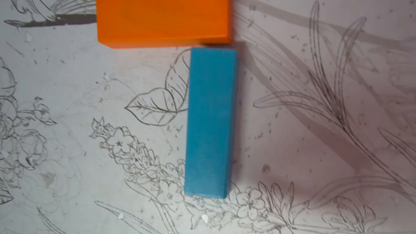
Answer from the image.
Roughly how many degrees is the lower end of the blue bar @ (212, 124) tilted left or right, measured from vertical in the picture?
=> 4 degrees left.
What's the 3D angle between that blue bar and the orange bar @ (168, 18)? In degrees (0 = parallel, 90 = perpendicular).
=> 85 degrees.
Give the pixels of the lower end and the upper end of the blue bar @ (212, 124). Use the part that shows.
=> (207, 197) and (216, 47)
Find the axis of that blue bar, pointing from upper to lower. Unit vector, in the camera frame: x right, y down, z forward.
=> x=-0.08, y=1.00, z=-0.02
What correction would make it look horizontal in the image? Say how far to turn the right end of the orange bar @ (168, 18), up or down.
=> Turn it 5 degrees down.
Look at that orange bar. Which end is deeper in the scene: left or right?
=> Left.
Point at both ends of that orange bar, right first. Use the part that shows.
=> (232, 13) and (92, 24)
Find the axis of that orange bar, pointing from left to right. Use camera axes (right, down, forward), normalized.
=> x=0.95, y=-0.03, z=-0.31
